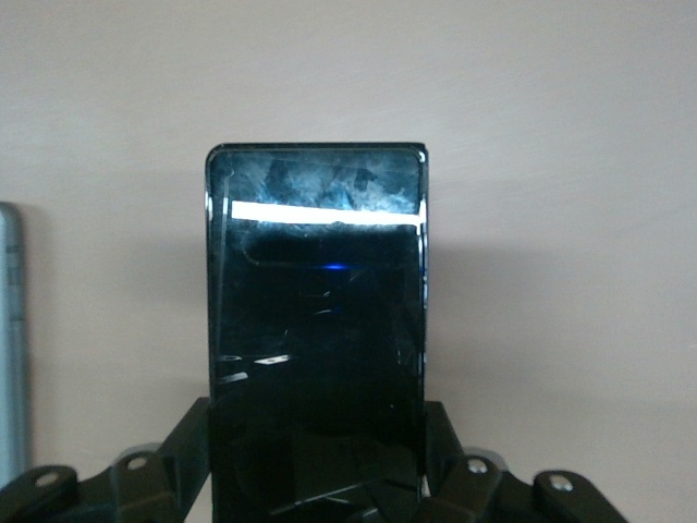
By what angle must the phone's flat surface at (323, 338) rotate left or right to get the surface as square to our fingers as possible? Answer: Turn it right by 1°.
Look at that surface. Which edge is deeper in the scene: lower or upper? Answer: The lower edge.
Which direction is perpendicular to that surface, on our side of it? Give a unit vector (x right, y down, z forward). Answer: x=-0.01, y=0.08, z=-1.00
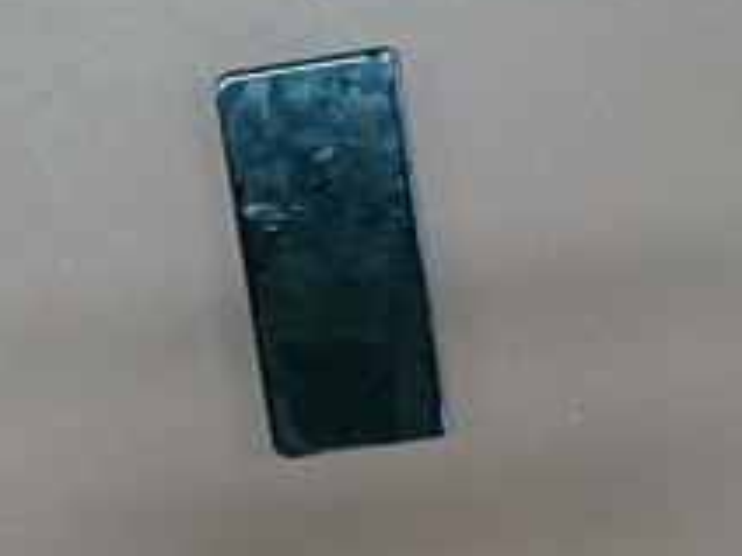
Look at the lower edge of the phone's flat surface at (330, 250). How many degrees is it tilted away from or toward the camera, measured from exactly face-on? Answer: Away from the camera by 8°.
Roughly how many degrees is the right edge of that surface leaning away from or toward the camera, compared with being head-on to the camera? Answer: Away from the camera by 1°.
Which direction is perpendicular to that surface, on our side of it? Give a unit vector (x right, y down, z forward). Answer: x=0.04, y=0.15, z=-0.99
